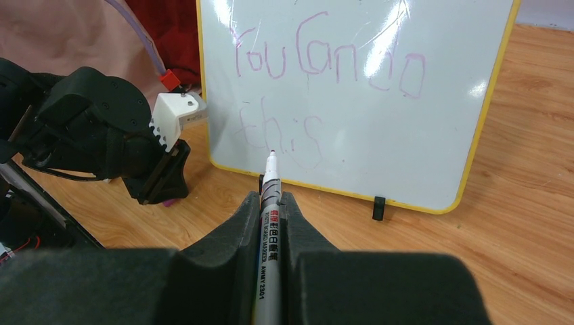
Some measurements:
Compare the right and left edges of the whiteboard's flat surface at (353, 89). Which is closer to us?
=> right
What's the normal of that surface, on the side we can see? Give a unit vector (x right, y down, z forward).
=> (-0.37, 0.35, -0.86)
